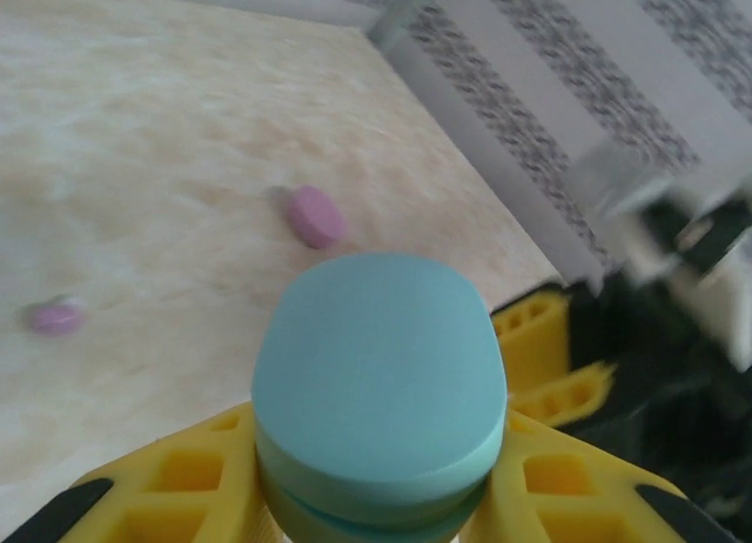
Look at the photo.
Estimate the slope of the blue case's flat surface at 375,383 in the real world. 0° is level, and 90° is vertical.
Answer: 36°
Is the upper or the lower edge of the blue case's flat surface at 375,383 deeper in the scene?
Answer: the upper edge
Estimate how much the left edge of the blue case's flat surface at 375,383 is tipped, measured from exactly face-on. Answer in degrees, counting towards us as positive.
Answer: 2
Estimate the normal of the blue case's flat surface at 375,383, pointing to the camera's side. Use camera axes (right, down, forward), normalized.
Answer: (0.03, -0.77, -0.64)
